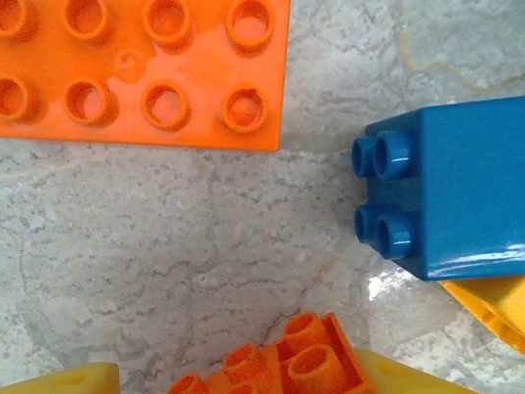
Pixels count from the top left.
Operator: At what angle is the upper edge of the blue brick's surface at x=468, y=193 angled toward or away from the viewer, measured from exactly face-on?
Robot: 6° toward
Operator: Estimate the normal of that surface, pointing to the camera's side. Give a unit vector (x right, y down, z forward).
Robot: (0.03, 0.08, -1.00)
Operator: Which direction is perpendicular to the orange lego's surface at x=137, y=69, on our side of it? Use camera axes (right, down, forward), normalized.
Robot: (0.05, 0.13, -0.99)
